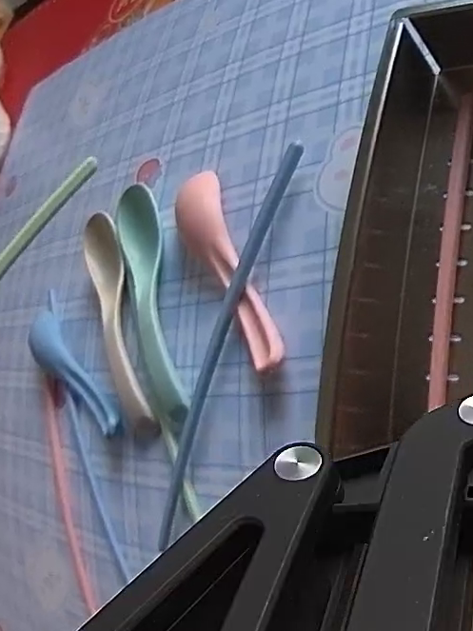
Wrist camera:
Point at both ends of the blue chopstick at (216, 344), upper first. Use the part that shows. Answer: (299, 142) and (161, 551)
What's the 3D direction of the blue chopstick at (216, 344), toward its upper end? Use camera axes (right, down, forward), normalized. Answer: (0.38, -0.92, -0.11)
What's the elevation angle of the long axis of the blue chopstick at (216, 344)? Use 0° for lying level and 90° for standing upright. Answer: 4°
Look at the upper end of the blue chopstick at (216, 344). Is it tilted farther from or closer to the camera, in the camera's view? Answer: Closer to the camera
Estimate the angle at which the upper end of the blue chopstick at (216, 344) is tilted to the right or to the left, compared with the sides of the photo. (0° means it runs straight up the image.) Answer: 19° to the right
